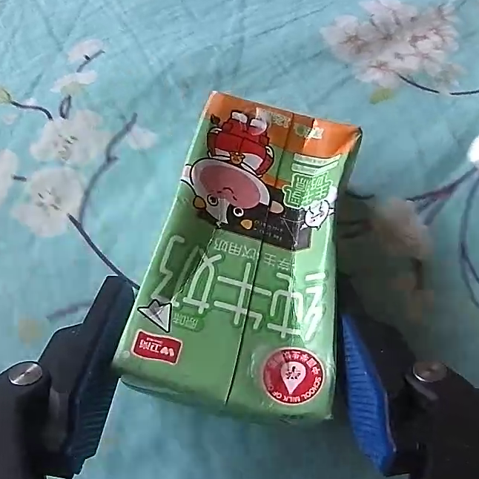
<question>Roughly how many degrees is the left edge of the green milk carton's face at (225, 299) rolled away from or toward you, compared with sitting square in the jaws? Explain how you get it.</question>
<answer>Normal (right, down, forward): (0.18, -0.42, -0.89)
Line between the fingertips: (1.00, 0.00, 0.04)
Result: Toward by 8°.</answer>
